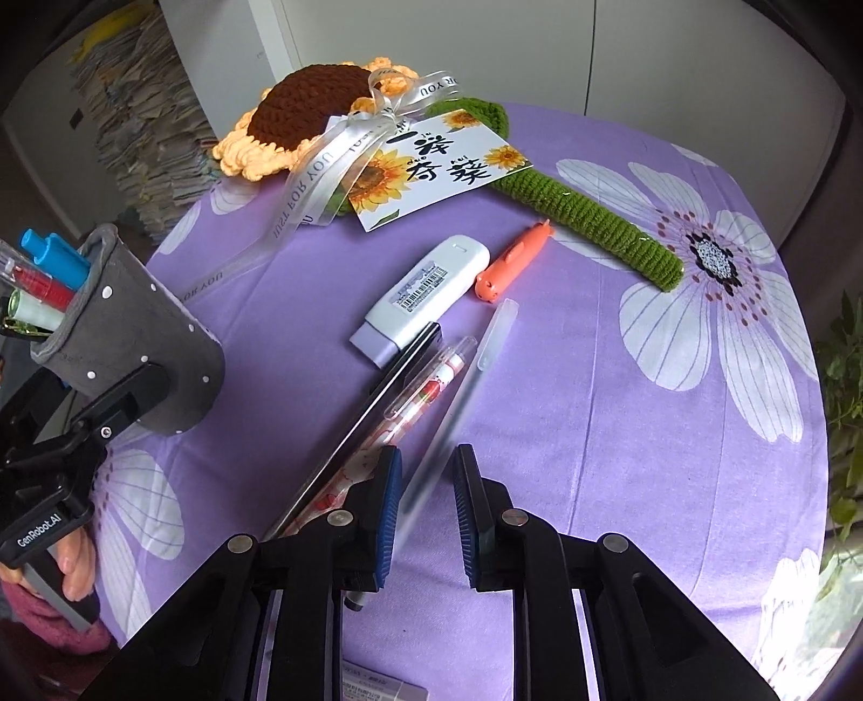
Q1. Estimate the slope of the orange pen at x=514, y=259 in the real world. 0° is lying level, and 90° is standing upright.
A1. 1 deg.

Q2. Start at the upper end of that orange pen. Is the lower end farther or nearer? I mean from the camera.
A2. Nearer.

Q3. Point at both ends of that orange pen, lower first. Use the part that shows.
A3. x=479, y=297 and x=550, y=221

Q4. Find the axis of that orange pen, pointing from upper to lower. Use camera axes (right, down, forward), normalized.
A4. (-0.64, 0.70, -0.31)

